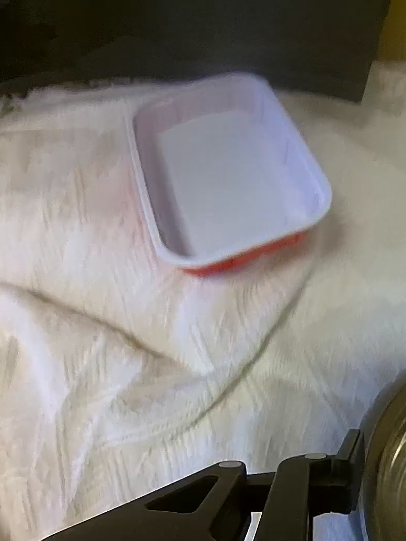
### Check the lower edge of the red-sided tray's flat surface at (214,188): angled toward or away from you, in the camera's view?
Toward me

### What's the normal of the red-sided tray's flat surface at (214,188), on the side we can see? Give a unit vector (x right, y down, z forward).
[-0.14, -0.44, -0.89]

